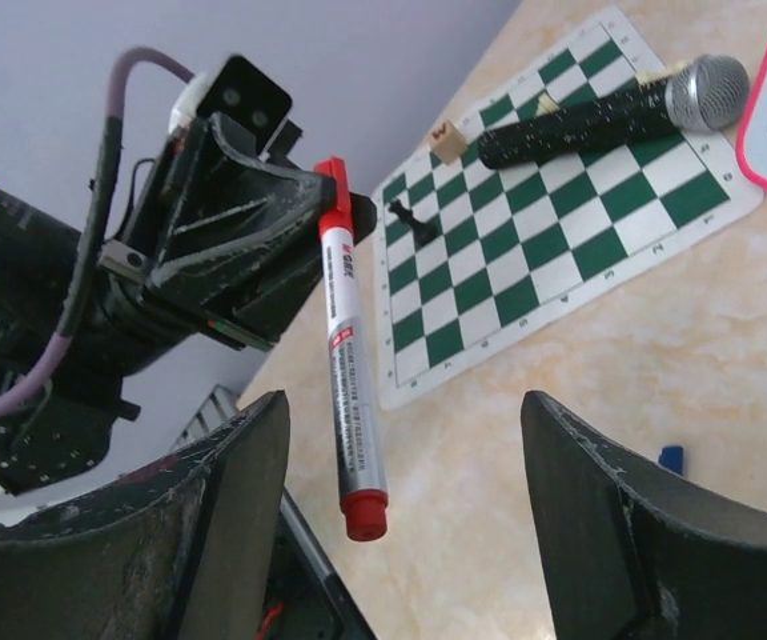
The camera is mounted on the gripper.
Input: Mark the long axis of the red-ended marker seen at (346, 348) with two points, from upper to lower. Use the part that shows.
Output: (328, 158) and (366, 541)
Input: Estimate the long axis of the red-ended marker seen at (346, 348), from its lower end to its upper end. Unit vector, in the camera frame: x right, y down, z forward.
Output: (-0.12, -0.71, 0.69)
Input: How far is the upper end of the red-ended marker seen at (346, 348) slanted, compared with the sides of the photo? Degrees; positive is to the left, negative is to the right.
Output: 6
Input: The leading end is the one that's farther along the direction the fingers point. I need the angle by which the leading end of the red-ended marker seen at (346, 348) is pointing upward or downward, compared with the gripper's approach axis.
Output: down by 3°
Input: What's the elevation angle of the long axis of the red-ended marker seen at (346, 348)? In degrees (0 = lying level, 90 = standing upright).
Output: 1°
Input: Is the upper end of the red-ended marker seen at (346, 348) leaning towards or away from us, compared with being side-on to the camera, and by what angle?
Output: away by 47°
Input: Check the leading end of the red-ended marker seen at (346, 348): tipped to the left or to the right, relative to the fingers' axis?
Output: left
